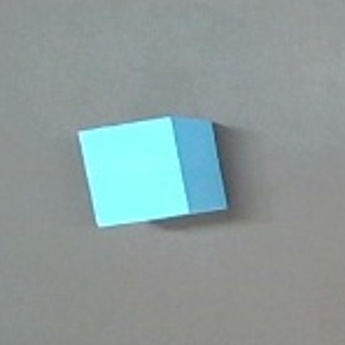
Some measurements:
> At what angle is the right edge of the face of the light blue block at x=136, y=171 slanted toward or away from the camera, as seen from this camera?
26 deg toward
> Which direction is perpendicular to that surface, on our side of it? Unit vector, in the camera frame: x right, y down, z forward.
(-0.41, 0.02, -0.91)
